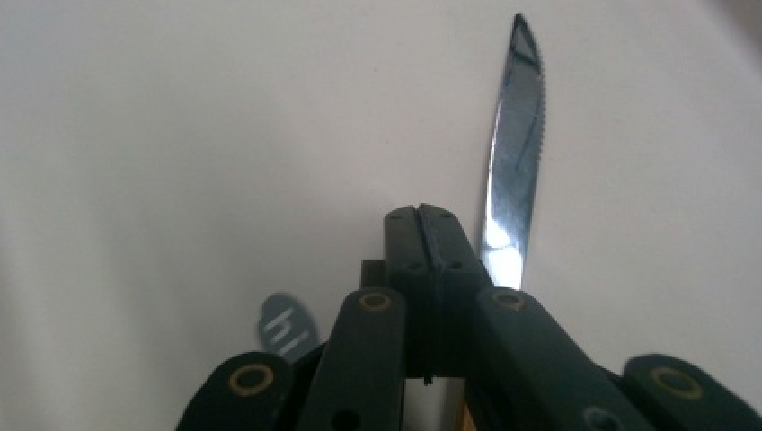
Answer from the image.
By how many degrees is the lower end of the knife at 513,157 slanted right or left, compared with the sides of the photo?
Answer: Left by 6°
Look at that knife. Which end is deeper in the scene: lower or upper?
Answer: Upper
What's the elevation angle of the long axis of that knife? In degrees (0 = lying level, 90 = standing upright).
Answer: 0°
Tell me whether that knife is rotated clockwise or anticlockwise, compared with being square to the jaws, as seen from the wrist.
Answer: Clockwise
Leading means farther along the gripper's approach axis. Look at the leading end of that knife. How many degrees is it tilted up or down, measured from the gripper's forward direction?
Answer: Up by 64°
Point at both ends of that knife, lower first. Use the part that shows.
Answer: 499,285 and 528,14
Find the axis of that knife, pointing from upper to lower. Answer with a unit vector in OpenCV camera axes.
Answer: [-0.15, 0.98, -0.15]
